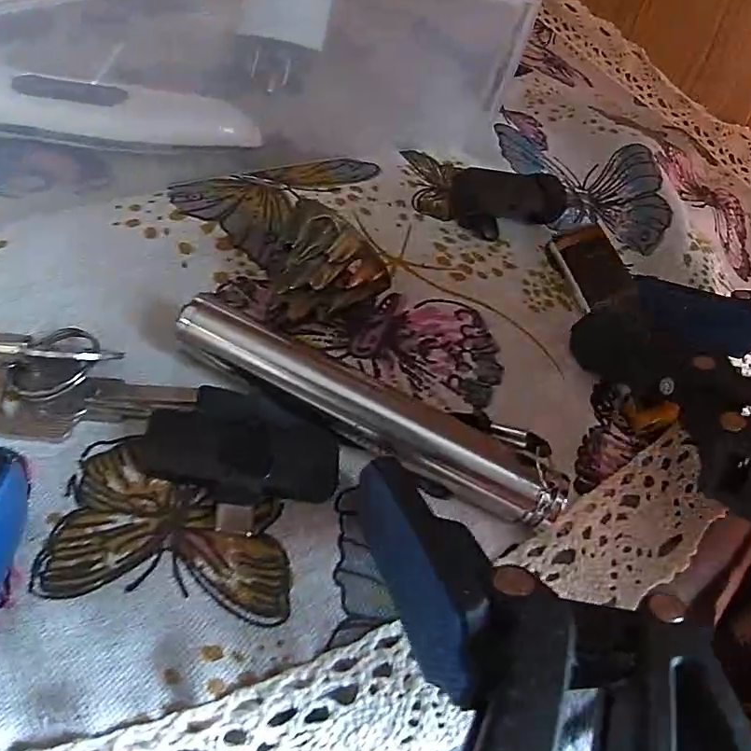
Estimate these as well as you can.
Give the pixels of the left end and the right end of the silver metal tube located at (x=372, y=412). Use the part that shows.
(x=181, y=310) and (x=560, y=512)

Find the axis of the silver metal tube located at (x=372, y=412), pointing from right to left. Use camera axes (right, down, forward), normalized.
(-0.89, -0.46, -0.03)

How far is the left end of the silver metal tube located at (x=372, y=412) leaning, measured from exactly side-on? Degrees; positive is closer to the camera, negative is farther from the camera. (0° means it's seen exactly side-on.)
4

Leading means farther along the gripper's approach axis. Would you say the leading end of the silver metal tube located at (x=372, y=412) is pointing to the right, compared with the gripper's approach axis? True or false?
False

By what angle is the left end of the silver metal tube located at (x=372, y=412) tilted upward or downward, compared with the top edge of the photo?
28 deg up

